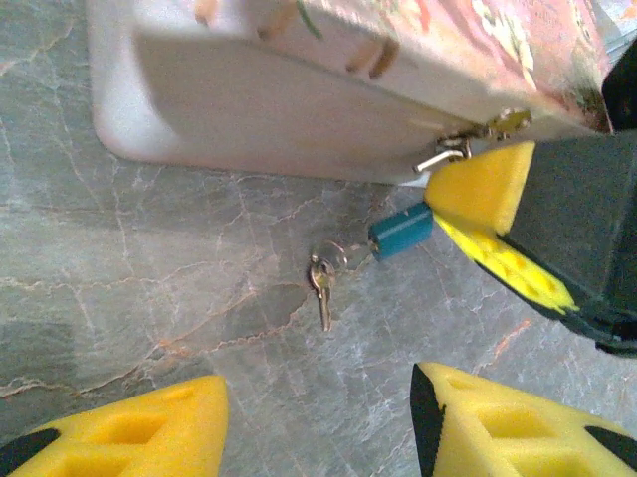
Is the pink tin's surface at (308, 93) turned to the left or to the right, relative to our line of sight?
To the right

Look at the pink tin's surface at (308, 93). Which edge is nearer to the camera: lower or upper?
The upper edge

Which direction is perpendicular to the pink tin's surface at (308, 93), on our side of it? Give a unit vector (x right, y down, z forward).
[0.14, 0.98, -0.17]

